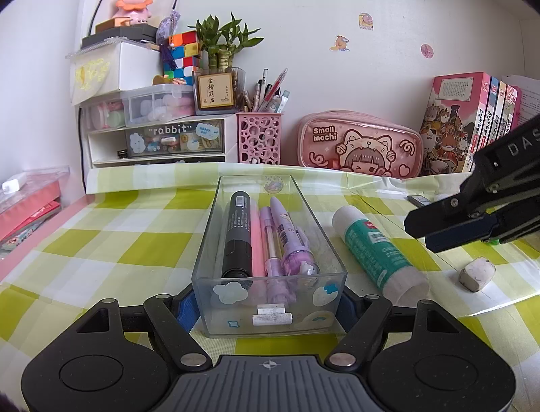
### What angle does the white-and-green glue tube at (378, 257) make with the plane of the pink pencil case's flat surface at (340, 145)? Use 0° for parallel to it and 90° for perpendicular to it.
75 degrees

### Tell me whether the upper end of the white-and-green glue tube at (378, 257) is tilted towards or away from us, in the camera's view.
away

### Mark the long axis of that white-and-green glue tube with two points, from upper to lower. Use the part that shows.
(336, 211) and (418, 304)

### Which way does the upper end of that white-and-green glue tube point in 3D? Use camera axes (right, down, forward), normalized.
[-0.17, -0.38, 0.91]

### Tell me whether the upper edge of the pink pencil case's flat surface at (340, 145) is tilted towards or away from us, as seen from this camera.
towards

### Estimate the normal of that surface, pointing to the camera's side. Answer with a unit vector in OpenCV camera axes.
[-0.08, 0.40, -0.91]

